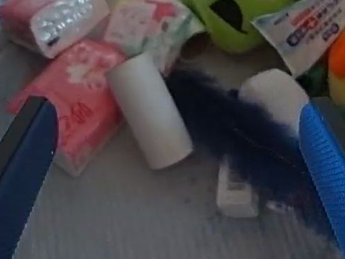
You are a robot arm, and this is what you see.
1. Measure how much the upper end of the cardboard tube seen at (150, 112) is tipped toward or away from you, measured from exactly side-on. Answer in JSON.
{"direction": "toward", "degrees": 7}
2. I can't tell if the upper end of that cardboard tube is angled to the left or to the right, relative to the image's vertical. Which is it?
Left.
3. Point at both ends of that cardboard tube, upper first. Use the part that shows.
(128, 59) and (173, 164)
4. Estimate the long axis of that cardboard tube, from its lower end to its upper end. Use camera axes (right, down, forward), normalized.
(-0.39, -0.91, -0.17)
